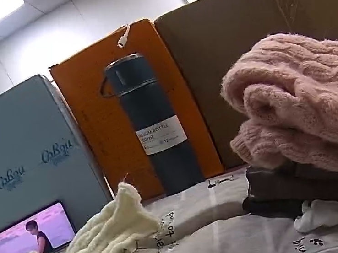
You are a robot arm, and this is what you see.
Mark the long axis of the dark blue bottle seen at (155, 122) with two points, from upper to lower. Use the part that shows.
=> (121, 58) and (185, 189)
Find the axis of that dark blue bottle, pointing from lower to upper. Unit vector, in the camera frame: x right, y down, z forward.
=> x=-0.40, y=-0.91, z=-0.07
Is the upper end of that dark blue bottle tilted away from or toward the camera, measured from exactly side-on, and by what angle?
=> toward by 3°
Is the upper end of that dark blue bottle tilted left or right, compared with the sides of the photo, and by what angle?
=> left by 26°
